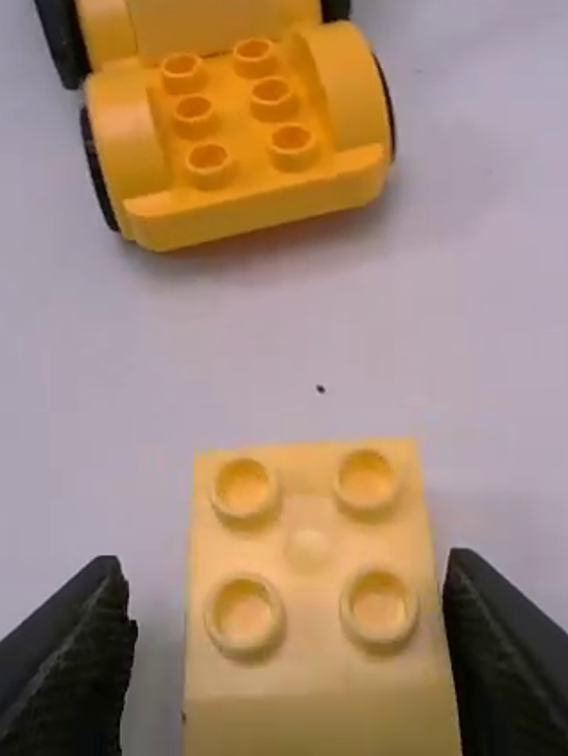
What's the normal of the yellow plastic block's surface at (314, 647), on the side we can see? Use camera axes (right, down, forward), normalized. x=-0.06, y=-0.56, z=-0.83
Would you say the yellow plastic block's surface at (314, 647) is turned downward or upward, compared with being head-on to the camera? up
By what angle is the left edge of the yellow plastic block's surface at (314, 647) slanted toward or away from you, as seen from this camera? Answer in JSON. {"direction": "away", "degrees": 1}
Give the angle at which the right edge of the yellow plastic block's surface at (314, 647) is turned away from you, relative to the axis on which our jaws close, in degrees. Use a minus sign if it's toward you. -3
